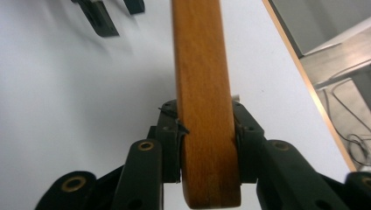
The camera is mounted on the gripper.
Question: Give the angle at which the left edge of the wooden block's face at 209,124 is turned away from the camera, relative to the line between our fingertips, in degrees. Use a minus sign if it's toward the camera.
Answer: -2

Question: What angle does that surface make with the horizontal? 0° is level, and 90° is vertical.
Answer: 24 degrees

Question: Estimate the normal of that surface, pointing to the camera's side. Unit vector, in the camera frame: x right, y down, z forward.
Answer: (0.04, -0.17, -0.98)

